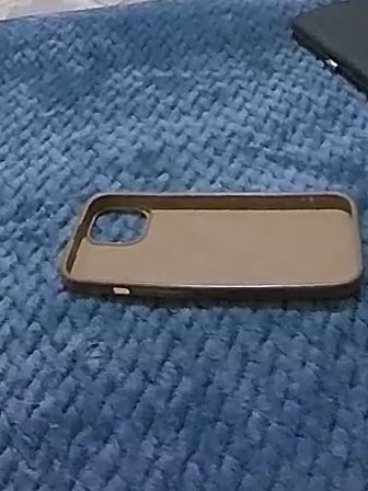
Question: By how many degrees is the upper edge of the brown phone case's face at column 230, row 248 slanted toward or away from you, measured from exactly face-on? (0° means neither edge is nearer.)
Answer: Away from me by 48°

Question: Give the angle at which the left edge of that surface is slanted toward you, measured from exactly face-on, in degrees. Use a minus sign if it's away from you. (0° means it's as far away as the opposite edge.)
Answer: -7

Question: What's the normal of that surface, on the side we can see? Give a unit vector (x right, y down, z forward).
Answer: (-0.12, -0.74, -0.66)

